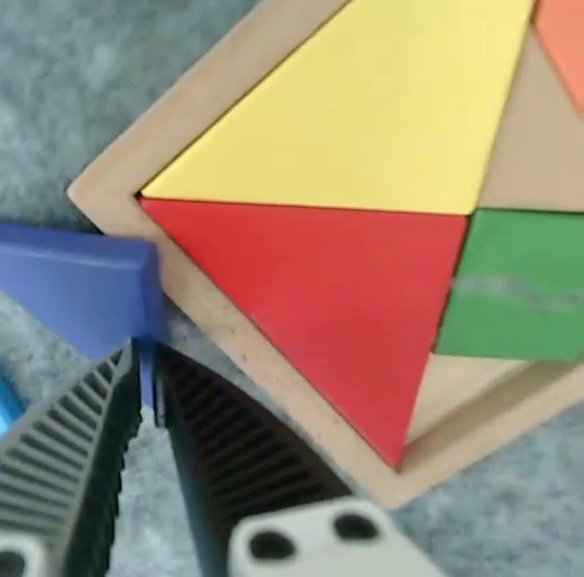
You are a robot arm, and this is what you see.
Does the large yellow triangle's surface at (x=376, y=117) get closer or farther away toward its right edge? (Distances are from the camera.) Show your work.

Normal (right, down, forward): (0.14, 0.50, -0.85)
Result: farther away

